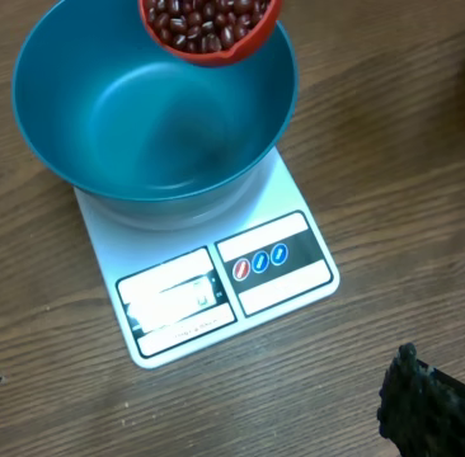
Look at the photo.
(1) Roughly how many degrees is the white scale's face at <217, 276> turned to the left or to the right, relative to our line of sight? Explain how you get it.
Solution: Normal (right, down, forward): (0.11, -0.26, -0.96)
Result: right by 4 deg
